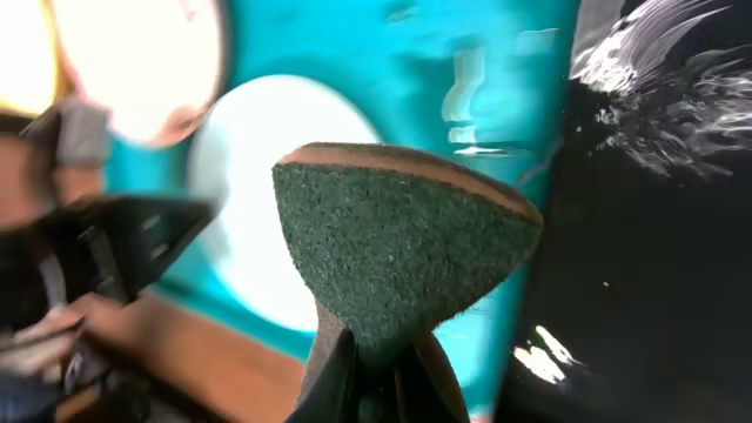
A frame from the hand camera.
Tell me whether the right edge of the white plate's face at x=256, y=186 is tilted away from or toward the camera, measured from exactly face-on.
Toward the camera
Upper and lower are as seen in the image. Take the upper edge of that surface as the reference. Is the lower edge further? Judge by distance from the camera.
Yes
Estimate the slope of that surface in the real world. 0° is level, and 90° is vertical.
1°
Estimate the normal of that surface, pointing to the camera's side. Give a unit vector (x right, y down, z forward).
[-0.43, 0.24, -0.87]
